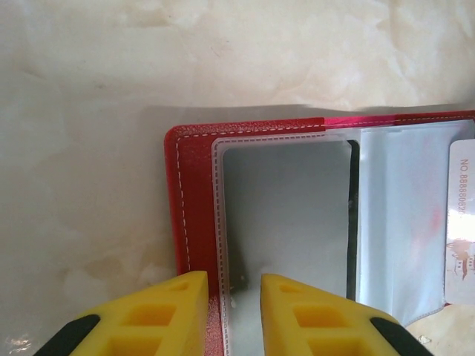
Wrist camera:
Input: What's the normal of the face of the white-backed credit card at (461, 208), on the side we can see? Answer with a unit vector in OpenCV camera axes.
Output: (-0.56, 0.24, -0.79)
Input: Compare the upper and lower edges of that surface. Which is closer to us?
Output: Upper
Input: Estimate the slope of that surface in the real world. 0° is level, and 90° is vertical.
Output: 59°
